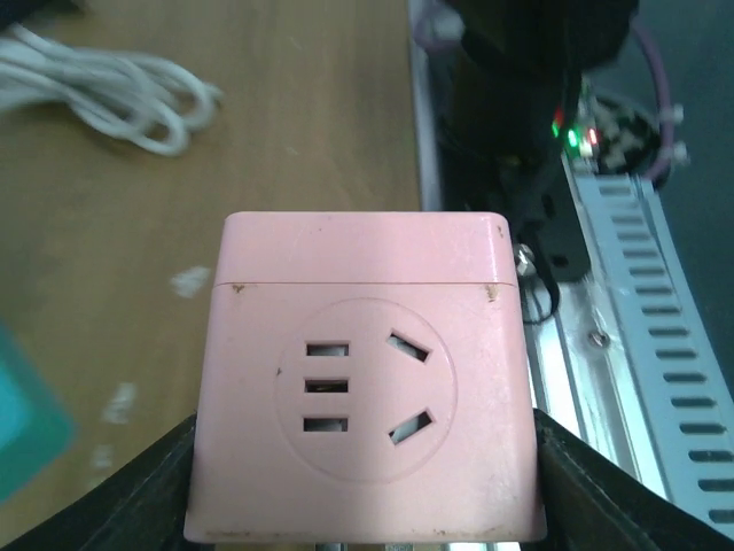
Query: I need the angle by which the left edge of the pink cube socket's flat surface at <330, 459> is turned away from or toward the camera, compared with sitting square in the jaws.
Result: 1 degree toward the camera
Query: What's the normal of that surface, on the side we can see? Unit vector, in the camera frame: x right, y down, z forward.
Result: (0.00, -0.36, -0.93)
